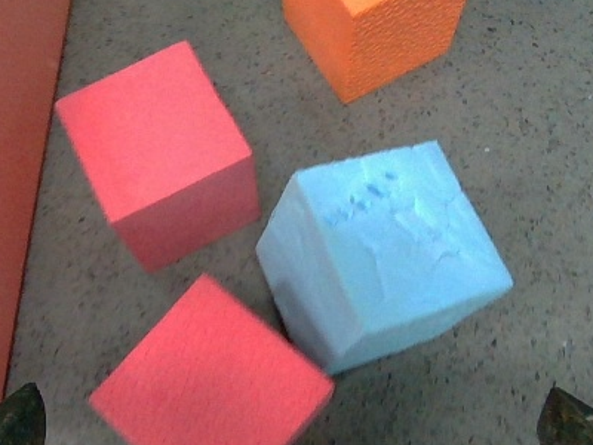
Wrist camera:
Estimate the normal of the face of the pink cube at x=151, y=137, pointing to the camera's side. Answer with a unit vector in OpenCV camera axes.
(-0.01, -0.44, -0.90)

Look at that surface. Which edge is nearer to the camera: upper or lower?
the lower edge

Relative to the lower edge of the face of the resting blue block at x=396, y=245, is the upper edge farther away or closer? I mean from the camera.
farther away

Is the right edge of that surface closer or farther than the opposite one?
farther

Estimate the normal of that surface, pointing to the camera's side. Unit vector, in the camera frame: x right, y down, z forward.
(0.22, -0.51, -0.83)

